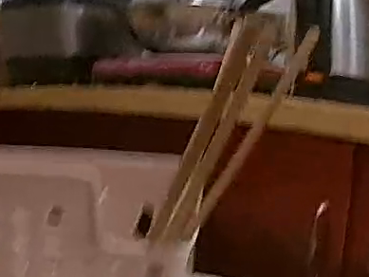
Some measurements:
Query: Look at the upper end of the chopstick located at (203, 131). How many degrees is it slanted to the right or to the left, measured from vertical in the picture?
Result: 25° right
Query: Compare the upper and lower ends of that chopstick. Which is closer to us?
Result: upper
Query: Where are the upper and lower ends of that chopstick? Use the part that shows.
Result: (252, 21) and (151, 241)
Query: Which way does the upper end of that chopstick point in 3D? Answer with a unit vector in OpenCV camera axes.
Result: [0.33, -0.73, -0.60]
